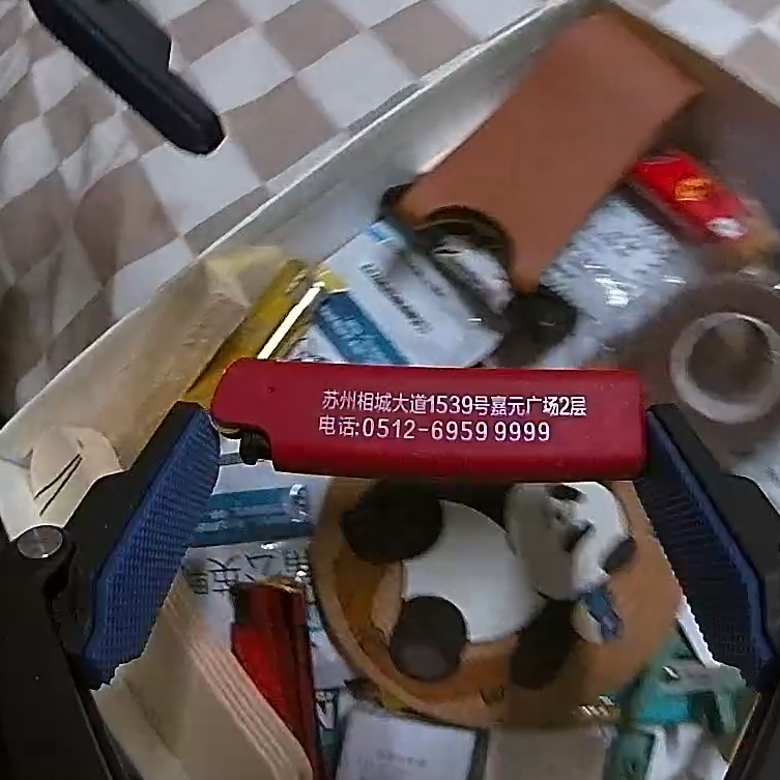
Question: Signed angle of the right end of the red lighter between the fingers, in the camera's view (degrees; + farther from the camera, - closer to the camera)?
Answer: -2

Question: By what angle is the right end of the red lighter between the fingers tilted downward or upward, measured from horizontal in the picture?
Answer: 4° downward.

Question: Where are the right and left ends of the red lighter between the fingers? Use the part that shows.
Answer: (645,431) and (210,404)

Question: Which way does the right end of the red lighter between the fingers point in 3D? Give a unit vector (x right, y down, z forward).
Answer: (0.99, 0.07, -0.09)

